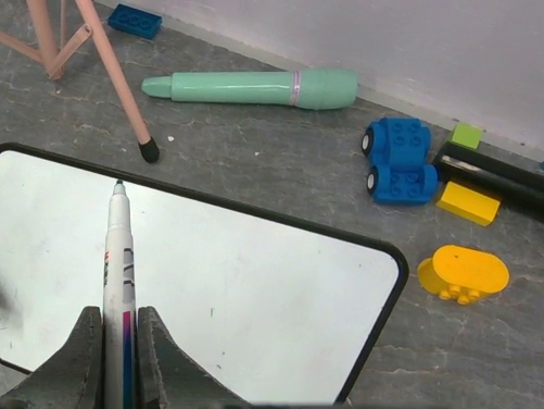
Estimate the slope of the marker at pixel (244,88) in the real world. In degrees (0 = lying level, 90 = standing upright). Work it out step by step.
Ends: left (141,86); right (357,90)
Axis, right to left (right, down, forward): (-0.99, -0.08, -0.07)
Up: (0.17, -0.48, -0.86)
Result: 4°

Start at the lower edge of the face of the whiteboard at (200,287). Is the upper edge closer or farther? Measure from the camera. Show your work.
Normal (right, down, forward): (-0.07, 0.31, -0.95)
Result: closer

